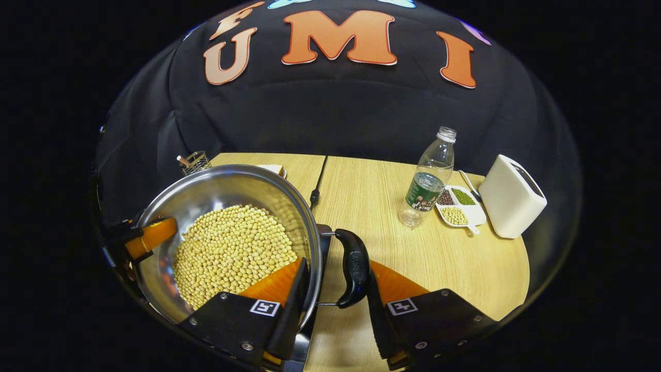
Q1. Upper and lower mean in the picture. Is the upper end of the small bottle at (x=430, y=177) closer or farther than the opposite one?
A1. Closer.

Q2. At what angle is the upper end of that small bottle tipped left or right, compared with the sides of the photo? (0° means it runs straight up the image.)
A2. Right by 24°.

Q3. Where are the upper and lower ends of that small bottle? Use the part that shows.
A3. (x=449, y=128) and (x=404, y=225)

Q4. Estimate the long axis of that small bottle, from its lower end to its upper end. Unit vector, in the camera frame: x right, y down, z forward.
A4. [0.08, -0.83, -0.55]

